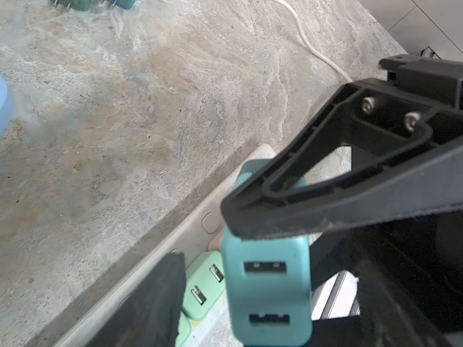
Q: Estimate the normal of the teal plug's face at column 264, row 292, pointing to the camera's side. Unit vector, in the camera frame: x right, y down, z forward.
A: x=-0.13, y=0.45, z=-0.88
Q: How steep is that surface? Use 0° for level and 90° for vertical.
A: 49°
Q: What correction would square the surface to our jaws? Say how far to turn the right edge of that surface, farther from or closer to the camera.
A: turn it 2° farther from the camera
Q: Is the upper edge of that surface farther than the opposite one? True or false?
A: false
